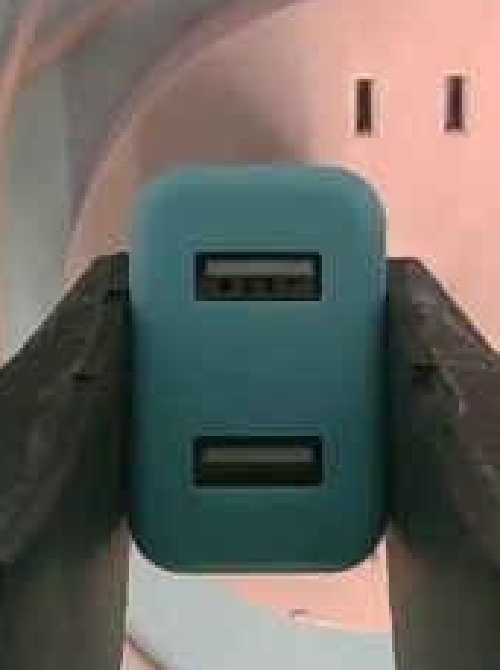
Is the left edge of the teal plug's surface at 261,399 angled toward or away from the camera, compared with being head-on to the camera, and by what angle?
toward by 2 deg
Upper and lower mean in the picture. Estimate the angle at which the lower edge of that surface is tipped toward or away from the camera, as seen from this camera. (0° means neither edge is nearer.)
away by 7 deg
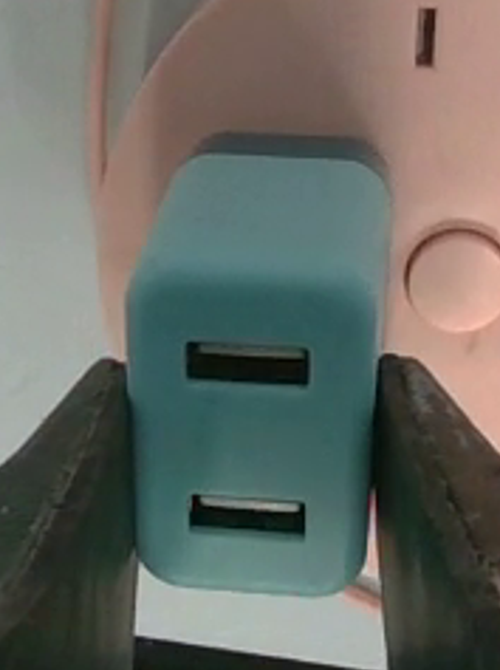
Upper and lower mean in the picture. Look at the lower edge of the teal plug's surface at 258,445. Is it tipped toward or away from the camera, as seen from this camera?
away
